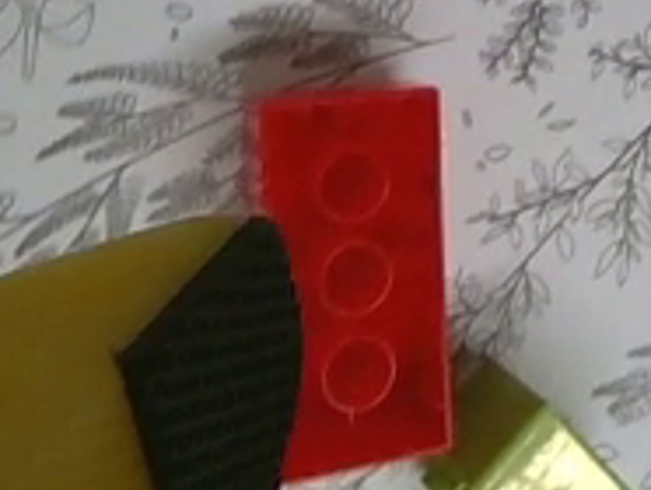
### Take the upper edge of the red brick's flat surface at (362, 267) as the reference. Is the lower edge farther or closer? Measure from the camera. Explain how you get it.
Normal (right, down, forward): [0.18, 0.18, -0.97]
Result: farther

